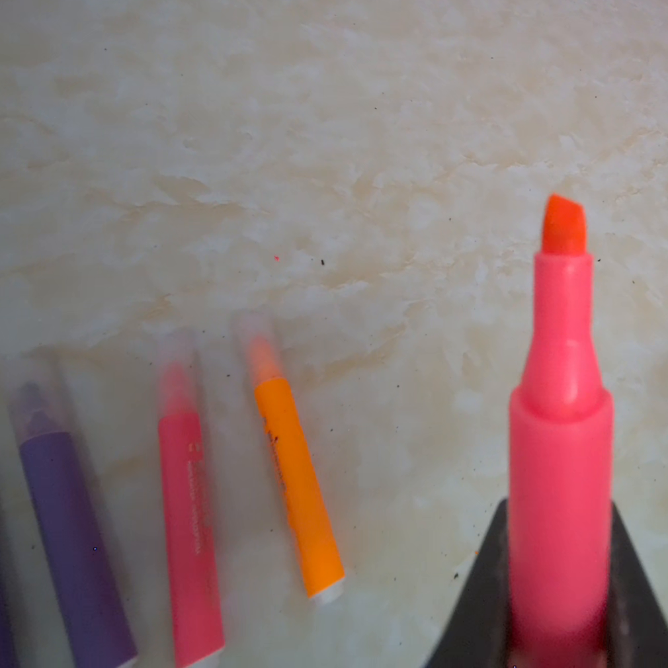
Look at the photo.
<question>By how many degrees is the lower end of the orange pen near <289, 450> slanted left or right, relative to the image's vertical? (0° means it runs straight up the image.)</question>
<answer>right by 15 degrees</answer>
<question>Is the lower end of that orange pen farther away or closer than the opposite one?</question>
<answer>closer</answer>
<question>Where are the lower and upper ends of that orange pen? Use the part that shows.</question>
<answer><330, 601> and <252, 310></answer>
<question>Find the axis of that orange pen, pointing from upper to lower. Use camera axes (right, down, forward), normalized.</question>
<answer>x=0.29, y=0.87, z=-0.40</answer>
